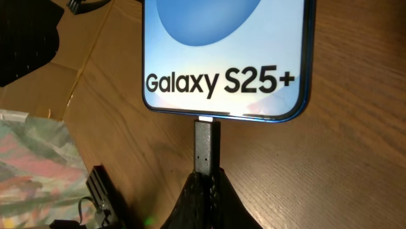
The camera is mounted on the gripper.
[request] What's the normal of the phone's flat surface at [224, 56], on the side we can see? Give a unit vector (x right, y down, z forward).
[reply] (-0.49, 0.06, -0.87)
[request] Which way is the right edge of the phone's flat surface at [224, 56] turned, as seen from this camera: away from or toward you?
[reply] Toward me
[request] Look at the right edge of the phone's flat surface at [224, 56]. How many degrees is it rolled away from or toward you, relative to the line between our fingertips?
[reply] Toward me by 30 degrees
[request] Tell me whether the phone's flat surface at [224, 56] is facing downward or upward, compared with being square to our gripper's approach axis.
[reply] Upward
